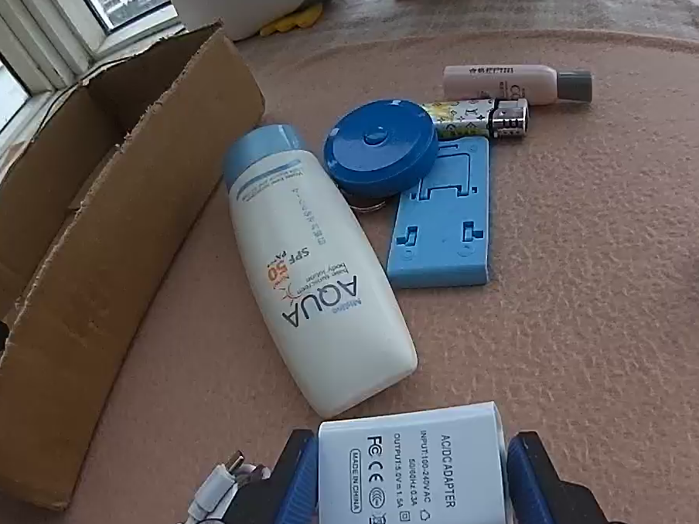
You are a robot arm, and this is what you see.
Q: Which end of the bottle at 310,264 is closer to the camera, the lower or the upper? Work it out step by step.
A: Ends: upper 256,128; lower 370,399
Axis, lower to upper (right, down, forward): x=-0.35, y=-0.72, z=0.60
Result: Lower.
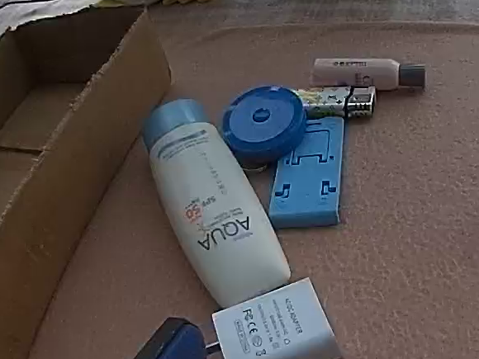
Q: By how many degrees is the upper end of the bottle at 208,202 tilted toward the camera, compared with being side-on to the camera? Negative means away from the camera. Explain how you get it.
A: Ends: upper 166,102; lower 256,299
Axis, lower to upper (right, down, forward): x=-0.36, y=-0.67, z=0.65
Result: -42
